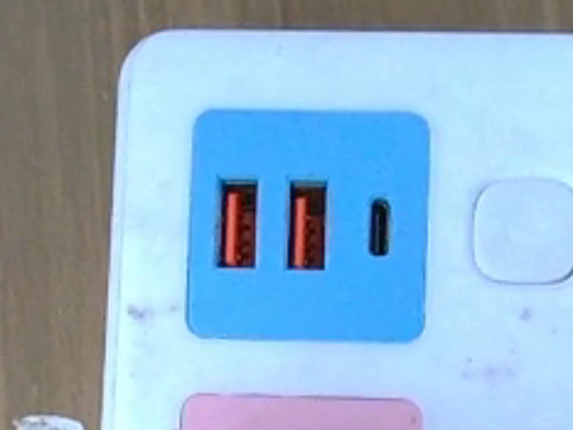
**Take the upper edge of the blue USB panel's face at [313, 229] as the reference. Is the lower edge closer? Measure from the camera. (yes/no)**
yes

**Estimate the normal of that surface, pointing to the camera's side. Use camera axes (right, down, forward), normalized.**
(-0.01, -0.43, -0.90)

